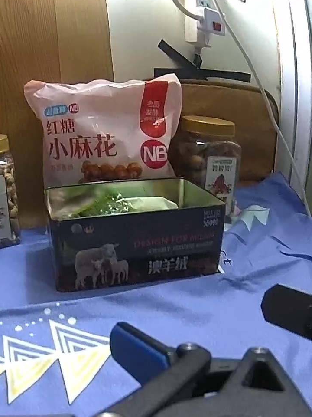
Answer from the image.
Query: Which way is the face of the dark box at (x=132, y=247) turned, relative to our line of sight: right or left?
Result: Right
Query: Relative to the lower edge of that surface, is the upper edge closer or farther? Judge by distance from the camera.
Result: Closer
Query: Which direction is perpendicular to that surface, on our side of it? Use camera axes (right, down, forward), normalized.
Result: (0.37, 0.32, -0.87)
